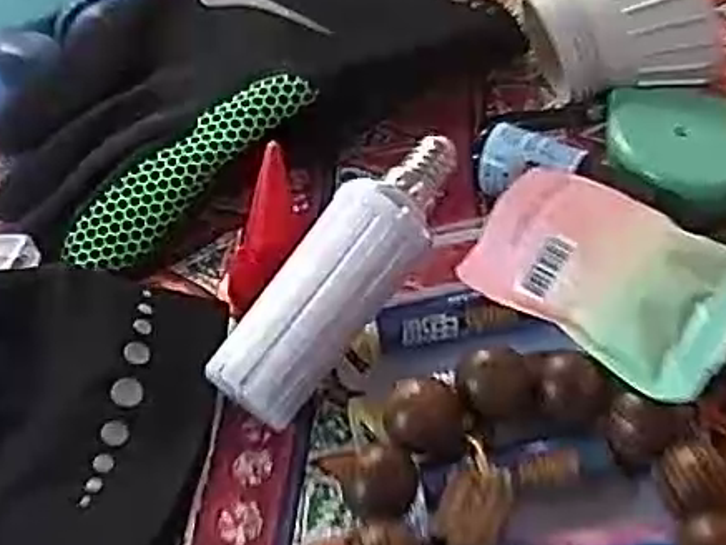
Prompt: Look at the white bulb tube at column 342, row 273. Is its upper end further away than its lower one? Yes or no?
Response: Yes.

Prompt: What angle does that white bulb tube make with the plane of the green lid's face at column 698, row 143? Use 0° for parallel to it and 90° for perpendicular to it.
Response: 12°.

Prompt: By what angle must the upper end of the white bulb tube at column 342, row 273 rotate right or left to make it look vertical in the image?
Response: Turn it left by 39°.

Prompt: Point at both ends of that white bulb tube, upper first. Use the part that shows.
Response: column 449, row 141 and column 233, row 405

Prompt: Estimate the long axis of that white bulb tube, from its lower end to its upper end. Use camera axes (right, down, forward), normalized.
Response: [0.60, -0.72, 0.35]

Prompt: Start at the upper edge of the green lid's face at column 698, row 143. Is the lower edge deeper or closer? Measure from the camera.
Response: Closer.

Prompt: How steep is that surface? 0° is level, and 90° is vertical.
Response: 1°.

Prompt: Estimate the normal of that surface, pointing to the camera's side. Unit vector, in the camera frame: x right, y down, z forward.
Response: [-0.13, -0.72, -0.69]

